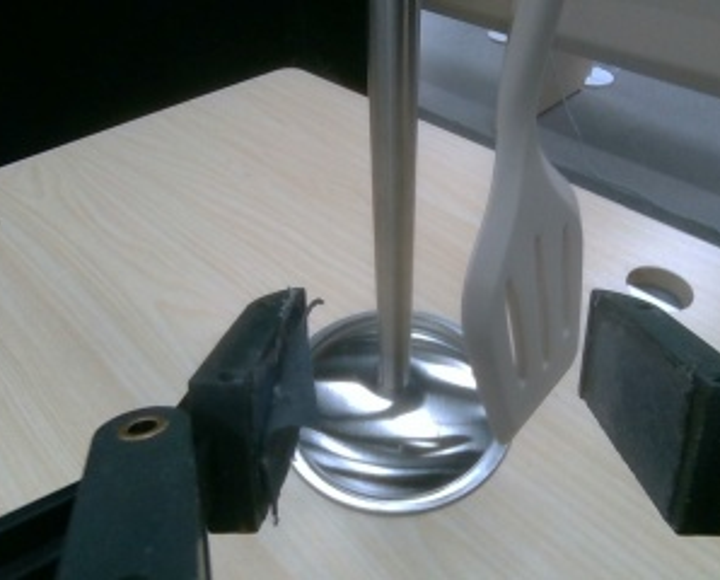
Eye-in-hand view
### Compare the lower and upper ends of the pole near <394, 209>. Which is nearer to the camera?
the upper end

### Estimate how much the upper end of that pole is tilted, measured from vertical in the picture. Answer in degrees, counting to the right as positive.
0

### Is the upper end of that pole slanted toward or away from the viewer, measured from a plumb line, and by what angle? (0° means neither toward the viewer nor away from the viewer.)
toward the viewer by 2 deg

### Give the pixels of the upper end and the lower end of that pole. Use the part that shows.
<392, 1> and <395, 397>

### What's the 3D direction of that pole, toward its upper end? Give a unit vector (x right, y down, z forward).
(-0.05, -0.69, -0.72)

